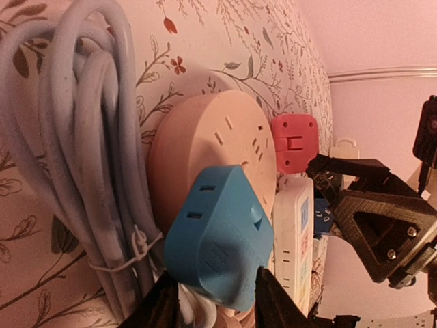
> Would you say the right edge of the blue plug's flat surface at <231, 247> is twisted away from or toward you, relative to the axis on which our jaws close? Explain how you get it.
Normal (right, down, forward): (0.81, -0.08, -0.58)
Line between the fingertips: (1.00, 0.00, 0.00)
Result: away
